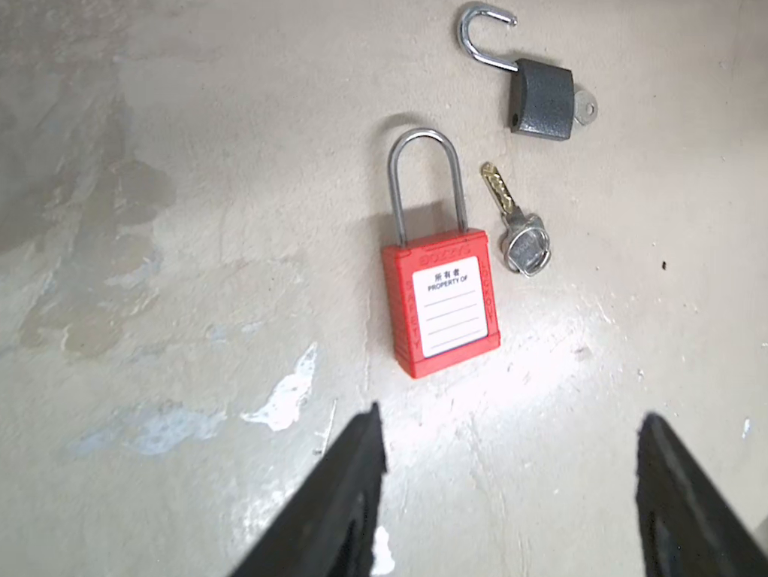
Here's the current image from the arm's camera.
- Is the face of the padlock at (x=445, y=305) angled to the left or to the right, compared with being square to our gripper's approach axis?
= To the right.
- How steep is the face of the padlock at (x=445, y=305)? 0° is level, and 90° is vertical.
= 0°.
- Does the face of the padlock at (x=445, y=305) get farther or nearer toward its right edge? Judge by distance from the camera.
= Farther.
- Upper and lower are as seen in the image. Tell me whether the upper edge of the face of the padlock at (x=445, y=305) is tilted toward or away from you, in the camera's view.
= Toward me.
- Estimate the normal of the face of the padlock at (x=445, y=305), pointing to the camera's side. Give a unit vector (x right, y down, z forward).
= [0.27, 0.17, -0.95]
